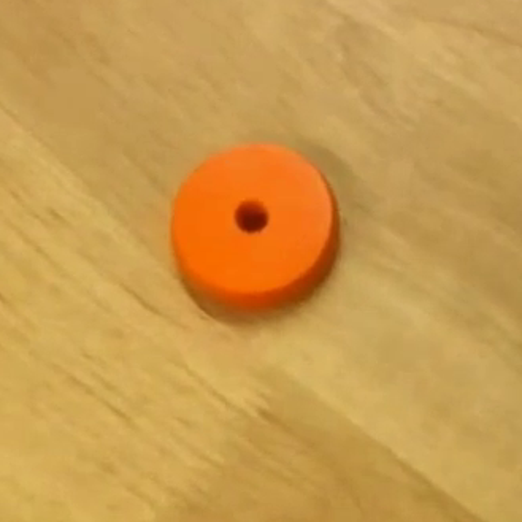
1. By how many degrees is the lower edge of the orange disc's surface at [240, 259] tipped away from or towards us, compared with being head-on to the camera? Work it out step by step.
Normal (right, down, forward): x=-0.12, y=-0.32, z=-0.94
Result: towards by 19°
